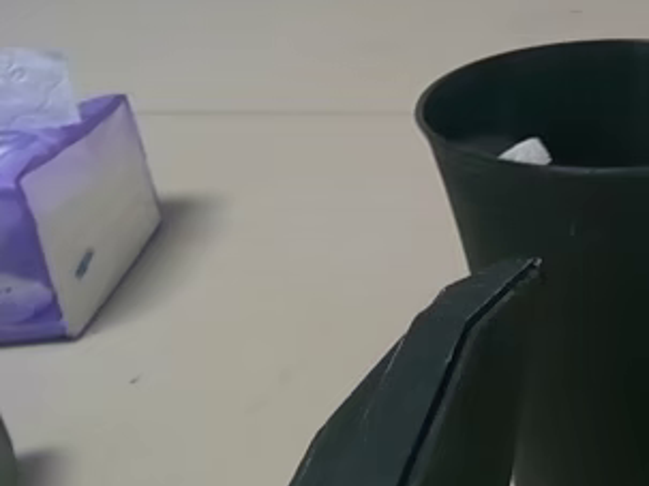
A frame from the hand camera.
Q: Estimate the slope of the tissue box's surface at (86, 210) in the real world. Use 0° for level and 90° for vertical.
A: 90°
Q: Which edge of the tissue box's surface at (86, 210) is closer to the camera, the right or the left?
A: the left edge
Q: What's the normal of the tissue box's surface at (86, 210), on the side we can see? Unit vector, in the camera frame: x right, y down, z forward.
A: (0.97, -0.06, -0.22)
